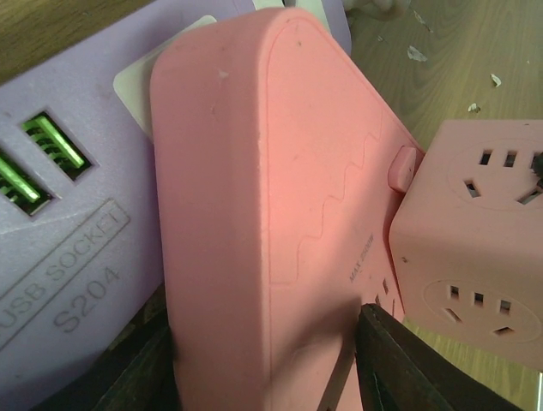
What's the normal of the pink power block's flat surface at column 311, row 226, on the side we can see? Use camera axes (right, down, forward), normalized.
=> [0.80, 0.07, -0.59]
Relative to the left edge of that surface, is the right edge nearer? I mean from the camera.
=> no
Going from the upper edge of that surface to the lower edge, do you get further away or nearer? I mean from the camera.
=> further away
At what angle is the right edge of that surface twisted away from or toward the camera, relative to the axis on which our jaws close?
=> away by 53°
